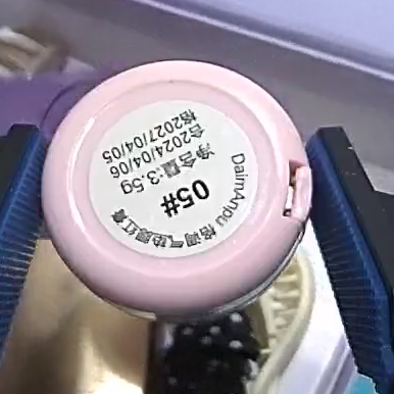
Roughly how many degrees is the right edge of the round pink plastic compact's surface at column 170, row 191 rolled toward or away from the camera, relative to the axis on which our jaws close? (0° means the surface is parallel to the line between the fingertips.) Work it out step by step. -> Normal (right, down, forward): [-0.07, -0.30, -0.95]
Line between the fingertips: [1.00, 0.00, 0.03]
Result: 6° toward
